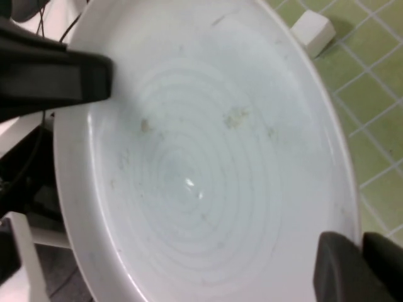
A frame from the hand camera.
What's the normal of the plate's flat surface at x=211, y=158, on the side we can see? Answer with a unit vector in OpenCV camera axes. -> (-0.69, 0.11, -0.71)
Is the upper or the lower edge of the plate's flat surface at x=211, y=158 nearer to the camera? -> The upper edge.
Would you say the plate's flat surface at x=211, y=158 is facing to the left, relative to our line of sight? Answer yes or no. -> Yes.
